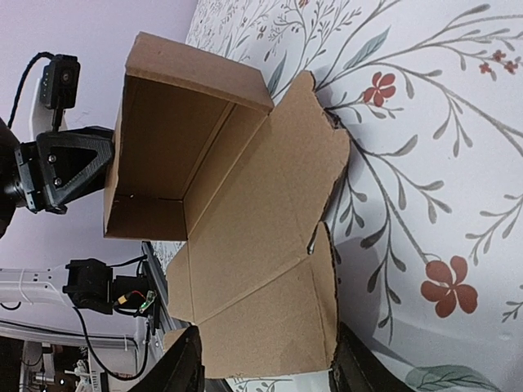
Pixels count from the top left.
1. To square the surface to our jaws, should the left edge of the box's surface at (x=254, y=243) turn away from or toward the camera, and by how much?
Turn it 58 deg toward the camera.
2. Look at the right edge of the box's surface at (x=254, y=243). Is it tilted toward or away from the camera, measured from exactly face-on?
Toward.
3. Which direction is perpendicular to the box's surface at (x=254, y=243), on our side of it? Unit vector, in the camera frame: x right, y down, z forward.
x=-0.85, y=-0.14, z=-0.51
